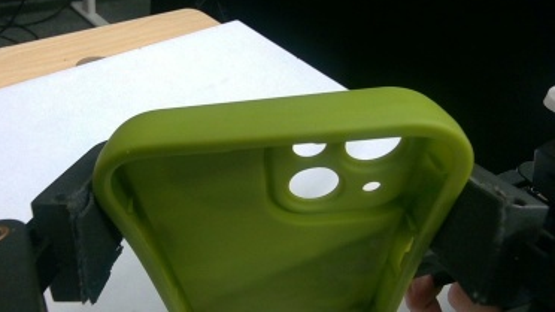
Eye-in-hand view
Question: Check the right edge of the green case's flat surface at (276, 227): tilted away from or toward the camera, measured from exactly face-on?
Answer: Away

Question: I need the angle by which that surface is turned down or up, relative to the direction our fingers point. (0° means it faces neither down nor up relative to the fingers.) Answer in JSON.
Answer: {"direction": "down", "degrees": 15}

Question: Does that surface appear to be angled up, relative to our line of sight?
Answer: No

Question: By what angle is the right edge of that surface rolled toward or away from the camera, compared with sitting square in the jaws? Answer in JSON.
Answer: {"direction": "away", "degrees": 2}

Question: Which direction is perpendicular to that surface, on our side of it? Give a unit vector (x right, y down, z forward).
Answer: (0.14, 0.59, -0.79)

